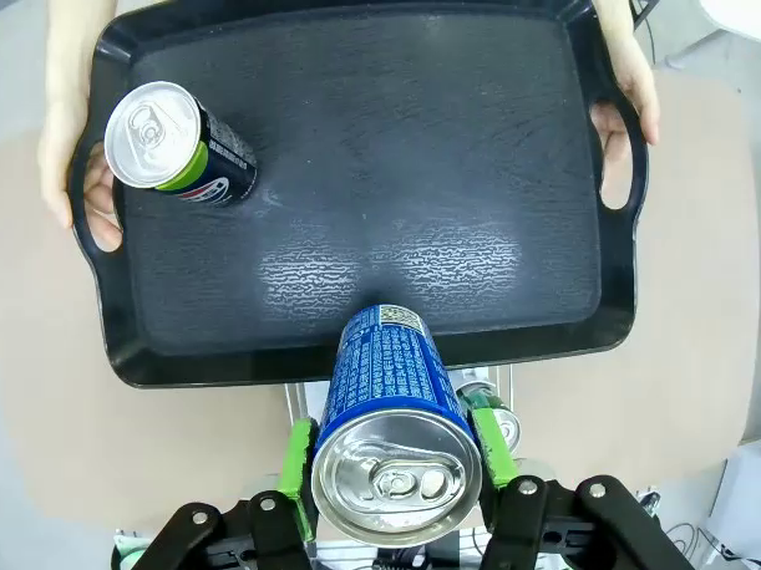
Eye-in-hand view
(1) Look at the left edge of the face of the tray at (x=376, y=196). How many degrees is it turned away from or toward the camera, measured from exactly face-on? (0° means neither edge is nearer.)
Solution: Toward by 1°.
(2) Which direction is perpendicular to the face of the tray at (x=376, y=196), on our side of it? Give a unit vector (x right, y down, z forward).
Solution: [0.03, 0.11, -0.99]
